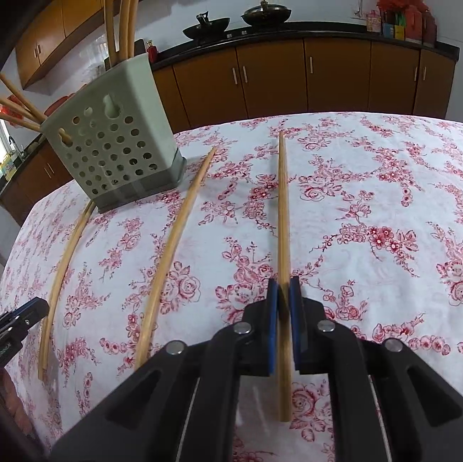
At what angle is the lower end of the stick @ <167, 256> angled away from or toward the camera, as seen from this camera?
Toward by 35°
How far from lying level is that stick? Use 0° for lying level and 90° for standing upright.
0°
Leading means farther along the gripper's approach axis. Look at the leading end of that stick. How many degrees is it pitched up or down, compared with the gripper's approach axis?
Up by 37°
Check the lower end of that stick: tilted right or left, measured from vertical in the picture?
Left
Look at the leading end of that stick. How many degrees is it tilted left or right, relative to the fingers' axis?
Right by 2°
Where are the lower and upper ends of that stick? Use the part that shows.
<139, 371> and <215, 146>
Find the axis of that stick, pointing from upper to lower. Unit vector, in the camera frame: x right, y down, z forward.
[-0.17, 0.78, -0.60]
